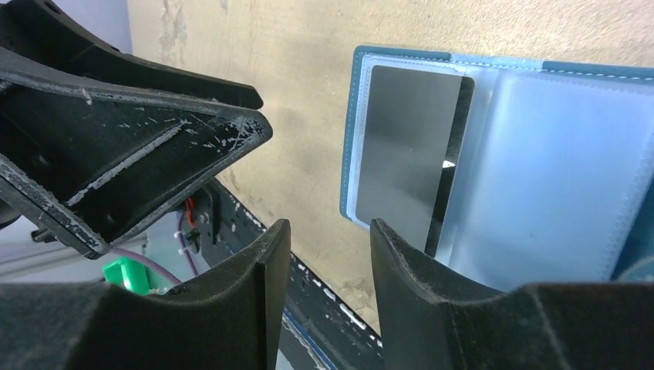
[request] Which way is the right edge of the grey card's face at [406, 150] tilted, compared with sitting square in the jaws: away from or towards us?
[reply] towards us
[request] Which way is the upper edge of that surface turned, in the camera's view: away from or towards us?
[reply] towards us
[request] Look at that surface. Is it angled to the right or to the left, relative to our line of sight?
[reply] to the left
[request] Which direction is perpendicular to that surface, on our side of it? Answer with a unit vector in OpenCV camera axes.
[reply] x=-0.77, y=0.20, z=-0.60
